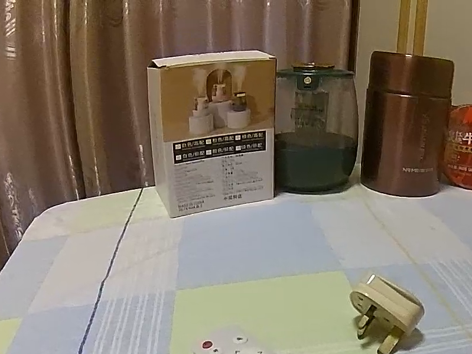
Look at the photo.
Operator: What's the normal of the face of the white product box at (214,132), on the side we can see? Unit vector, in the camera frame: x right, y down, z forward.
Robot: [0.28, 0.25, -0.93]
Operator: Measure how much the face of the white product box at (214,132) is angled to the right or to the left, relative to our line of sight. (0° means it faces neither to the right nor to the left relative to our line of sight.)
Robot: right by 14 degrees
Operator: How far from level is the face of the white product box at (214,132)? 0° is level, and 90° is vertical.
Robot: 89 degrees
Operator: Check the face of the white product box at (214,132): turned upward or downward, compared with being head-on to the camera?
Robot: down
